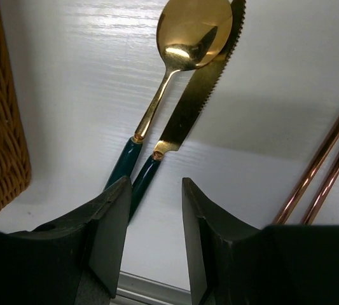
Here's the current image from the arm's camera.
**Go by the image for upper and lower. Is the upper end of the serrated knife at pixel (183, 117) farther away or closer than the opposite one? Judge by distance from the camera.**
closer

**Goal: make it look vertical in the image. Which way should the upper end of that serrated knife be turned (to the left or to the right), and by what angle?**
turn it 33° left

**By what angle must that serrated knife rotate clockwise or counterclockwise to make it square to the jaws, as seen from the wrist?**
turn it 30° CCW

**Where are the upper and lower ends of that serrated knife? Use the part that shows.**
(254, 6) and (120, 215)

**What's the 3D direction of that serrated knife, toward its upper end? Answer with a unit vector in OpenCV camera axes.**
[0.49, -0.75, -0.45]

